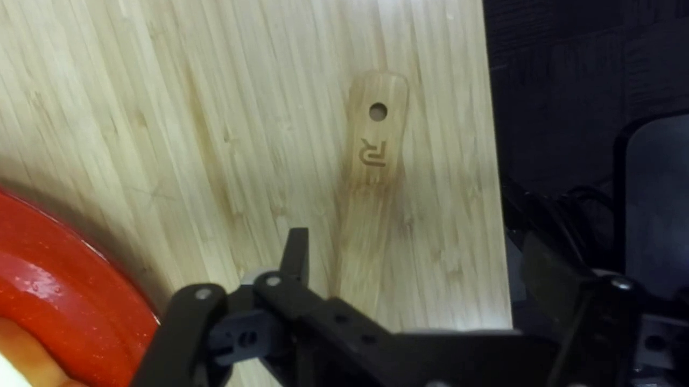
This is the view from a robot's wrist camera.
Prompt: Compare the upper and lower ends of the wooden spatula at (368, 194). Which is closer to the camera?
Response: upper

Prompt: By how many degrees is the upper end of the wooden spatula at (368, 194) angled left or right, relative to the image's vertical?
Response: 6° right

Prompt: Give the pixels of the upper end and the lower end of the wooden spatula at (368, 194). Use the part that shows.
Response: (380, 72) and (356, 315)

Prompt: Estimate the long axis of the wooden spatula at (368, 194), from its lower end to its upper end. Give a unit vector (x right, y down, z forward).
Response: (0.08, -0.96, -0.27)

